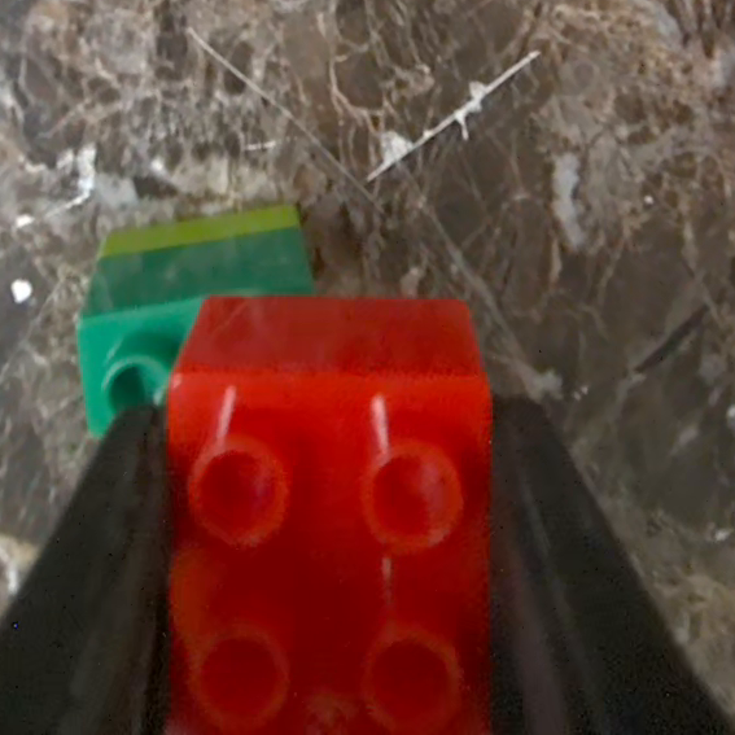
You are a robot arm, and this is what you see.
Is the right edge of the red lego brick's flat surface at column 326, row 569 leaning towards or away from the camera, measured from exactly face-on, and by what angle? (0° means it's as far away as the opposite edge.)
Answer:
0°
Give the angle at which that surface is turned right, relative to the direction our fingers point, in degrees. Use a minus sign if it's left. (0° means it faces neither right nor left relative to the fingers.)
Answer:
1
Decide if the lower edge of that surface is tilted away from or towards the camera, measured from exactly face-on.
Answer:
Away
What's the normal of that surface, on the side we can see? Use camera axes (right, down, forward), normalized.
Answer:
(0.05, 0.26, -0.97)
